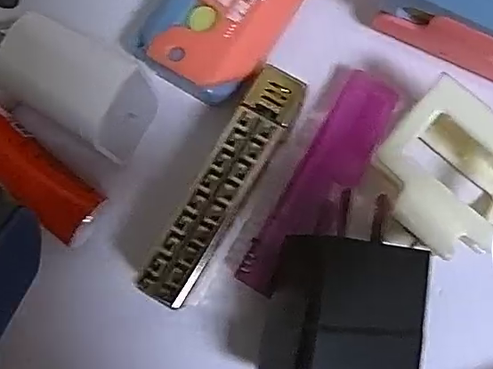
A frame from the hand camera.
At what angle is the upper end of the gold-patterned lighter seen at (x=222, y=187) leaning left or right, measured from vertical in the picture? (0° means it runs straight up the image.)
30° right

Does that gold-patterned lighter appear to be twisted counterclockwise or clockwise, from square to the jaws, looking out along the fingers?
clockwise

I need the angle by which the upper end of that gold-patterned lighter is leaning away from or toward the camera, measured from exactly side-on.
5° away from the camera

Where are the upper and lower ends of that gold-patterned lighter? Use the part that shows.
(x=288, y=73) and (x=156, y=299)

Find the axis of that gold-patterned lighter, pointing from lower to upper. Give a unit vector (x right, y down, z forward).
(0.49, -0.87, 0.10)

